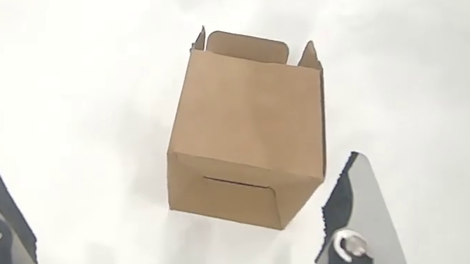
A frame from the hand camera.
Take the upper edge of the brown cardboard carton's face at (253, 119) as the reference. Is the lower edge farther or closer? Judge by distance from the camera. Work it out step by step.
Normal (right, down, forward): x=0.15, y=-0.54, z=-0.83
Result: Closer
